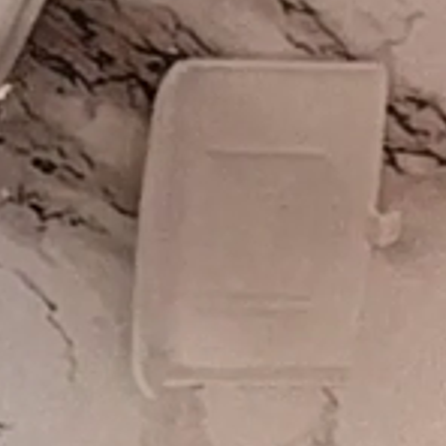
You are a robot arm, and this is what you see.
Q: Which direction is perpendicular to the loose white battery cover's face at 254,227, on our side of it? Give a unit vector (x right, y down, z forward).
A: [0.14, 0.30, -0.94]
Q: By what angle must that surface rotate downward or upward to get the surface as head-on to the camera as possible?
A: Turn it up by 18 degrees
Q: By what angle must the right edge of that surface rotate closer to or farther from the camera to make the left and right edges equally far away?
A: Turn it closer to the camera by 10 degrees
